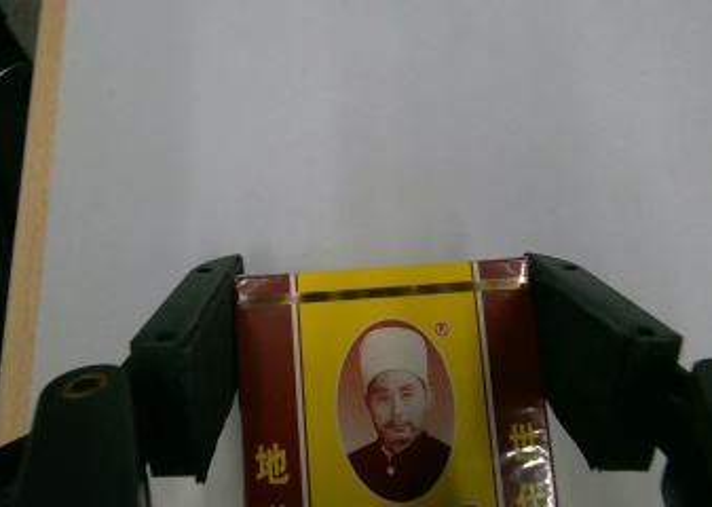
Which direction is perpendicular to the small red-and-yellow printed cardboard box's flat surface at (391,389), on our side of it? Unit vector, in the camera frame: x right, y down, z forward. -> (0.06, -0.20, -0.98)
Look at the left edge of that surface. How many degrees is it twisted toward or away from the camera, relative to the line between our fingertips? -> 2° toward
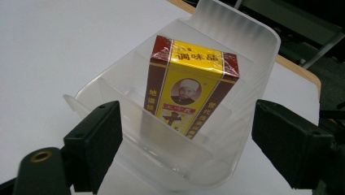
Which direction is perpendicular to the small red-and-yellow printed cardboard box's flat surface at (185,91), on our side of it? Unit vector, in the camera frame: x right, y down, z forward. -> (-0.11, 0.80, -0.59)
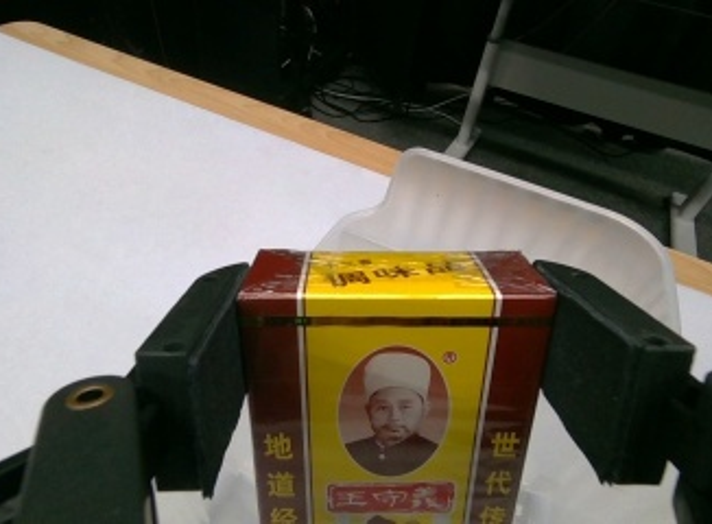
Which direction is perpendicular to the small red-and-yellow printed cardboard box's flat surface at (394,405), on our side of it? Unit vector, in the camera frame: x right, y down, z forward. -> (0.02, 0.36, -0.93)
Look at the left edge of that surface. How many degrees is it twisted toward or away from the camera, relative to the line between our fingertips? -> 0°
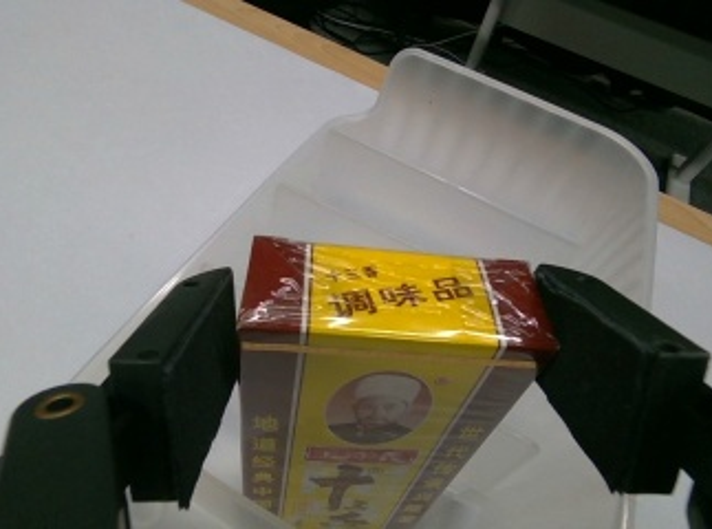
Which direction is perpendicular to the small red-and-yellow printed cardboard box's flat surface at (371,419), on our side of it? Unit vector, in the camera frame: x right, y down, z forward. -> (0.03, 0.69, -0.72)
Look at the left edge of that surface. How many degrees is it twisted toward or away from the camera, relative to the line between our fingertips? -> 1° toward
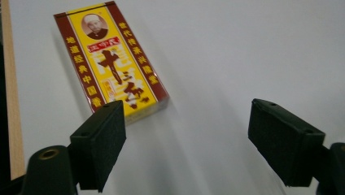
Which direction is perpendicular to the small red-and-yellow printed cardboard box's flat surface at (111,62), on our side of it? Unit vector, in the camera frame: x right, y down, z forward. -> (0.12, -0.39, -0.91)
